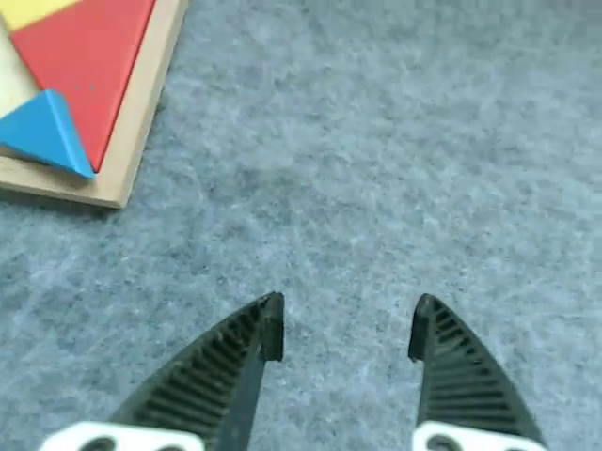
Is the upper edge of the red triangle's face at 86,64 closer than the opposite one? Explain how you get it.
Normal (right, down, forward): [0.08, -0.28, -0.96]
Result: No.
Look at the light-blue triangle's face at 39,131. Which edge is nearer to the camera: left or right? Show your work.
Normal (right, down, forward): [-0.20, -0.06, -0.98]
Result: The right edge.
